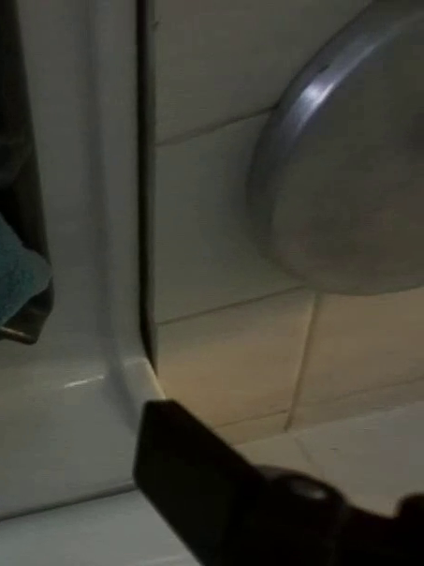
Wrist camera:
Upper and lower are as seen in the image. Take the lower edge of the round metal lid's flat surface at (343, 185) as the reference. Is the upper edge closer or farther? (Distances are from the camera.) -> closer
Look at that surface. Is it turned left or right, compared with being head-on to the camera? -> right
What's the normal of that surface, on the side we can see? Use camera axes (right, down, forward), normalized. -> [0.50, 0.56, -0.66]
